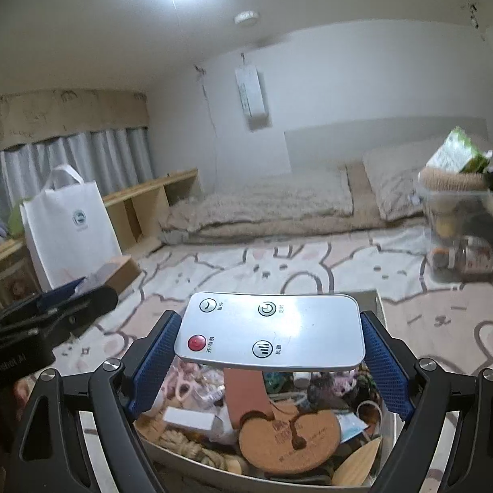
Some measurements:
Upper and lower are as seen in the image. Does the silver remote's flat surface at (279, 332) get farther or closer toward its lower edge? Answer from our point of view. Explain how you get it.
Normal (right, down, forward): (-0.18, -0.76, -0.62)
Result: Closer
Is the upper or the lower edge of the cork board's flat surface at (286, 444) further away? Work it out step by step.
Normal (right, down, forward): (-0.21, -0.96, -0.17)
Result: The upper edge
